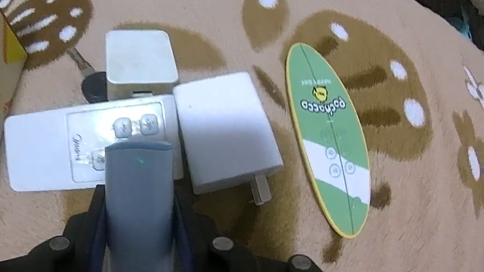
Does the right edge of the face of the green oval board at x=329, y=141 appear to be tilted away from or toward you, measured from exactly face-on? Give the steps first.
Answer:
Normal (right, down, forward): x=0.15, y=-0.40, z=-0.90
Result: Away
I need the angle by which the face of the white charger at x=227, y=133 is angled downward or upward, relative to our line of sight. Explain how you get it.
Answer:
Normal (right, down, forward): x=0.19, y=-0.36, z=-0.91
Result: 22° up
